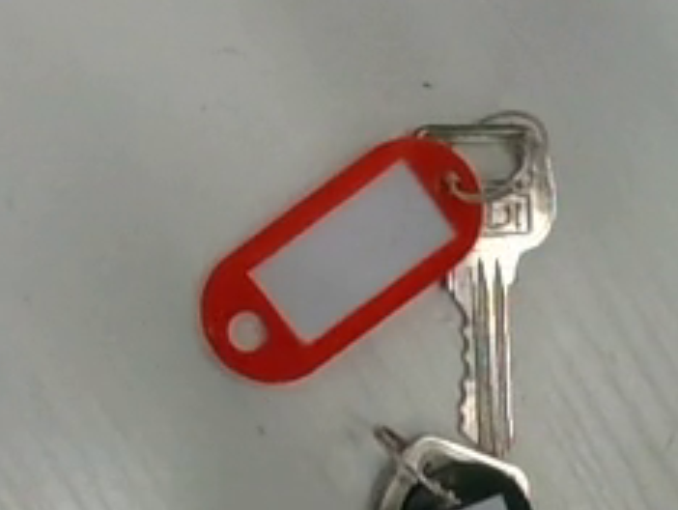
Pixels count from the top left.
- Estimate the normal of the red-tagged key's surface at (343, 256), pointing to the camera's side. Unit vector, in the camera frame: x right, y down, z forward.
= x=-0.01, y=-0.06, z=-1.00
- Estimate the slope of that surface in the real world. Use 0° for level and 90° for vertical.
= 3°
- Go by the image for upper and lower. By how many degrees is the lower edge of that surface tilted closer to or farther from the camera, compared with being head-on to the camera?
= closer to the camera by 3°
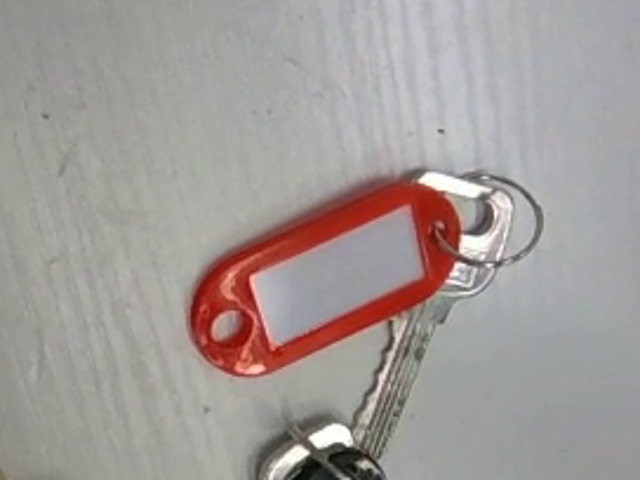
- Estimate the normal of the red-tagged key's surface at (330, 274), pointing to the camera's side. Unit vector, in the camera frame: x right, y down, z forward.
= x=0.47, y=0.24, z=-0.85
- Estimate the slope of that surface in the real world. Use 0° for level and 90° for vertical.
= 3°
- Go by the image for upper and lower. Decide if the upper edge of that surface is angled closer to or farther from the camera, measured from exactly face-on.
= closer to the camera
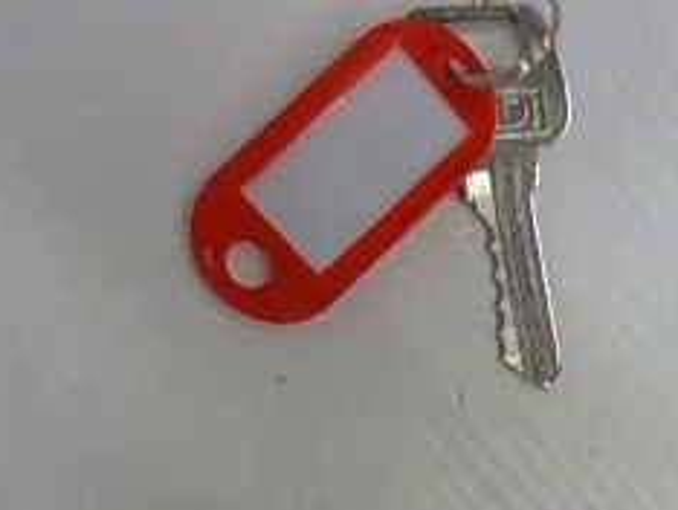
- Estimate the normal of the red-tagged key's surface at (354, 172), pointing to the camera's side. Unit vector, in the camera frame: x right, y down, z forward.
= x=0.08, y=-0.20, z=-0.98
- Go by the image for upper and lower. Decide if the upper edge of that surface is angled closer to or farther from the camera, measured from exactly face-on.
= farther from the camera
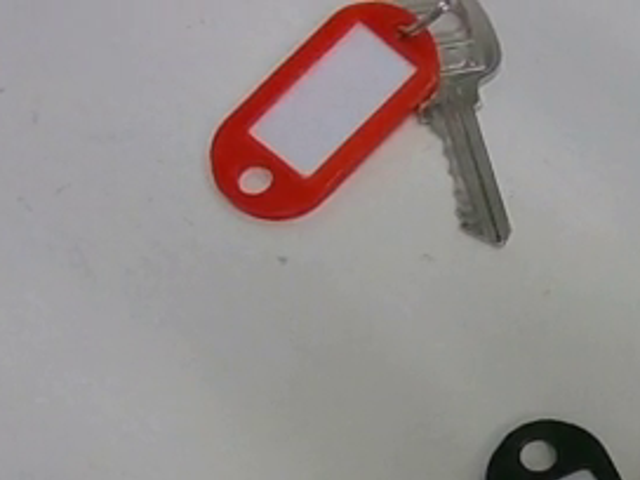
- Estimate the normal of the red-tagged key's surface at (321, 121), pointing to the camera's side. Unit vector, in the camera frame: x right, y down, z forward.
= x=-0.21, y=-0.46, z=-0.86
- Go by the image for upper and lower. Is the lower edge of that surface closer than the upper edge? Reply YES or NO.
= YES
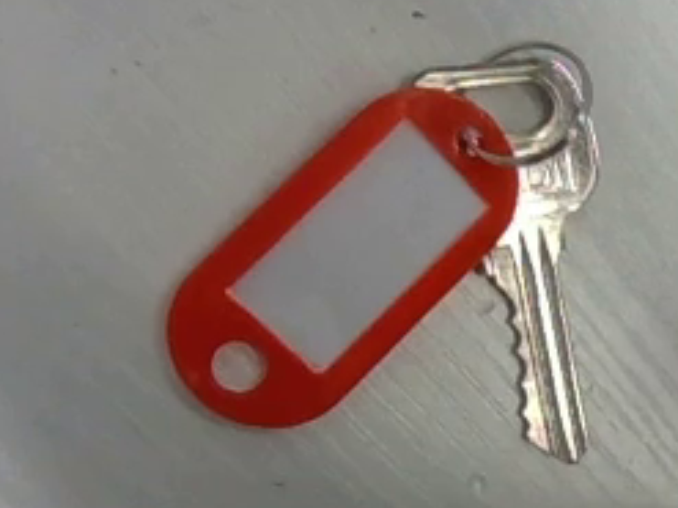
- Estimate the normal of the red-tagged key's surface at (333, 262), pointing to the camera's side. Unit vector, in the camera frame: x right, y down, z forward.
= x=0.09, y=0.04, z=-0.99
